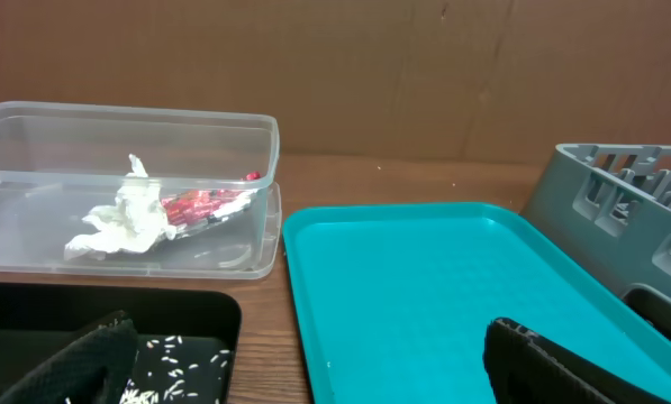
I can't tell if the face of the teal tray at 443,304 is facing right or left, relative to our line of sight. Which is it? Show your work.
Normal (right, down, forward): x=0.11, y=-0.86, z=-0.50
Result: right

